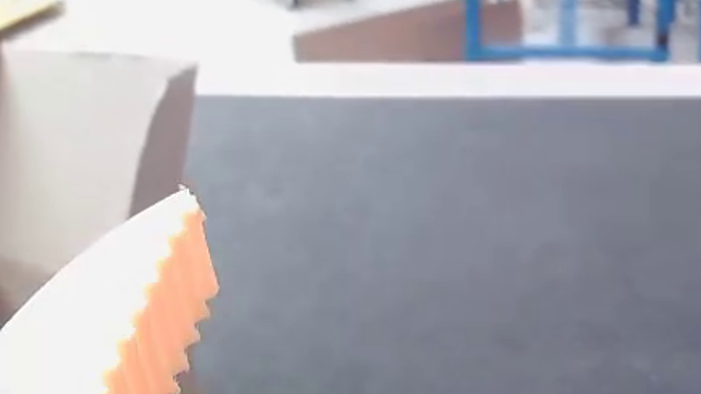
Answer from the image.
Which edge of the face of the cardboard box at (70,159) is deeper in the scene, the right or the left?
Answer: The left edge
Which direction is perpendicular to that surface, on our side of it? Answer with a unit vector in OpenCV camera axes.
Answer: [-0.40, -0.06, -0.92]
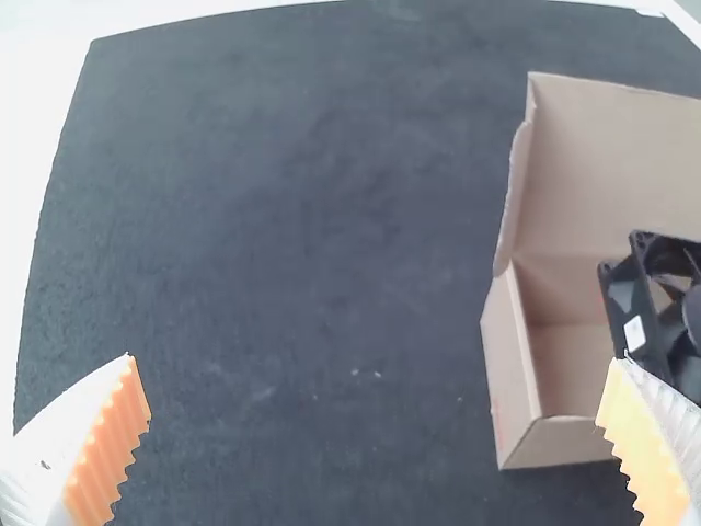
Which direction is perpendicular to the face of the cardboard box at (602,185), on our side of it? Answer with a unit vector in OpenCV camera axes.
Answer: [0.01, 0.39, -0.92]
